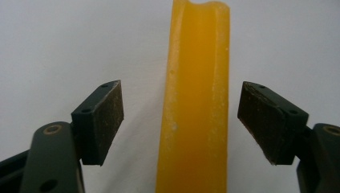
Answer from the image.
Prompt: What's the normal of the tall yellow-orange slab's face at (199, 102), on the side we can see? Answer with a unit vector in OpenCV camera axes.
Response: x=0.07, y=-0.19, z=-0.98

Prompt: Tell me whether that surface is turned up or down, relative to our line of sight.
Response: up

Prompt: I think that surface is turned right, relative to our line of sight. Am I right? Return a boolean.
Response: true

